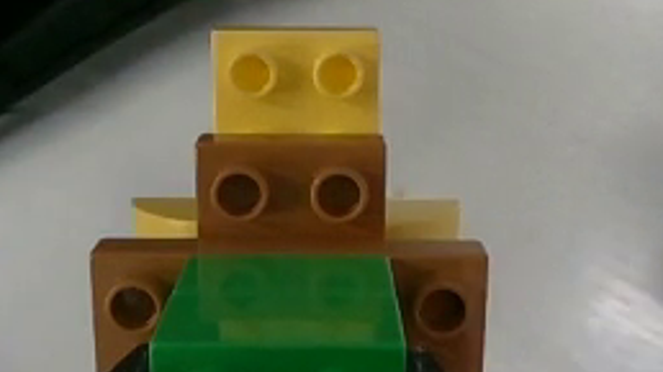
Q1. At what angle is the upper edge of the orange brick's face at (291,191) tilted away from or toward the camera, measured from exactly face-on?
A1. Toward by 4°

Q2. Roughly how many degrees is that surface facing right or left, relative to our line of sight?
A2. Left by 2°

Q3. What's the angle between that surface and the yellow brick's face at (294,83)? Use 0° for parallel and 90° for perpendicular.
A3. 13°

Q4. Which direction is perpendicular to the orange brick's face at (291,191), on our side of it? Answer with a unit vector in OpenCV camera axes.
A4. [0.00, 0.07, -1.00]

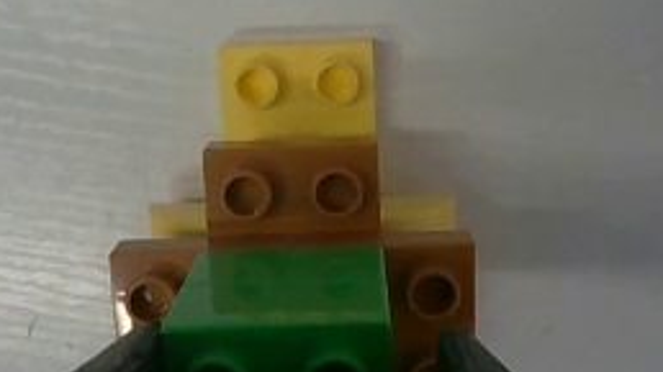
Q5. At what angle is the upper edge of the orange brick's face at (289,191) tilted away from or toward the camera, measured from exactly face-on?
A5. Toward by 11°

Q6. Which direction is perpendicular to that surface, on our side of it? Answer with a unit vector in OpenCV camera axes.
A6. [-0.06, 0.19, -0.98]

